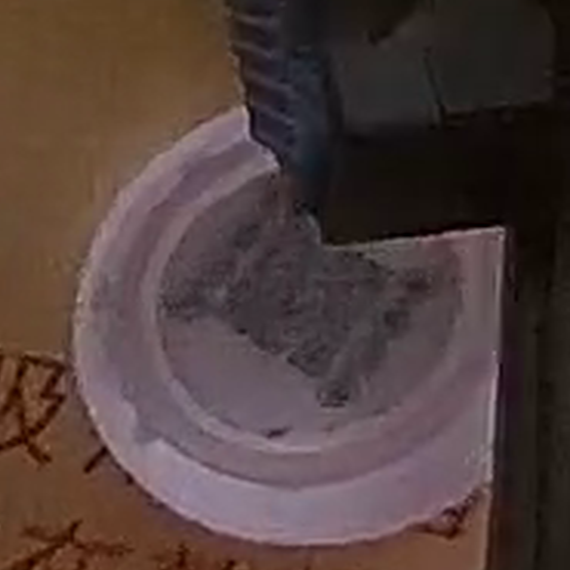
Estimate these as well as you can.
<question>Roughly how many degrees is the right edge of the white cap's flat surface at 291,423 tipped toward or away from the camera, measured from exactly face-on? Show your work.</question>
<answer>Normal (right, down, forward): [0.02, 0.05, -1.00]
Result: Away by 2°.</answer>
